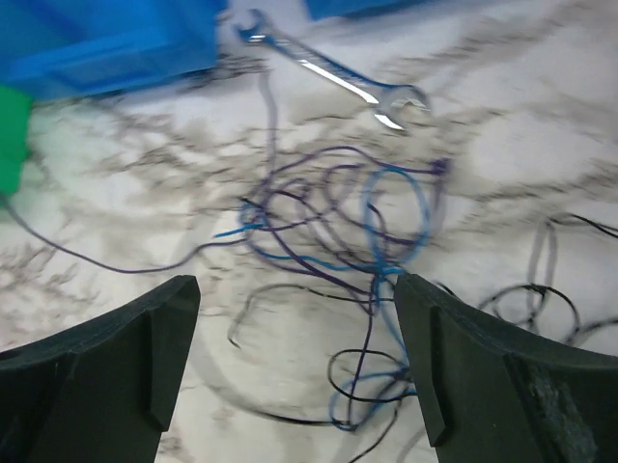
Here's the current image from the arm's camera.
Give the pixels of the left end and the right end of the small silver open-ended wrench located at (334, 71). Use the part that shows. (239, 17) and (423, 121)
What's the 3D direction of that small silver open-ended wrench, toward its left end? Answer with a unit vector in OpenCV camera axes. (-0.77, -0.57, 0.29)
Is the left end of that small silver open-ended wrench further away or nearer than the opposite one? further away
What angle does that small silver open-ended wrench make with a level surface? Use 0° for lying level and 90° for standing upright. 0 degrees
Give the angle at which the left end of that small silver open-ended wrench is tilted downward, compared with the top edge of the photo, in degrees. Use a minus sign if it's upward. -29
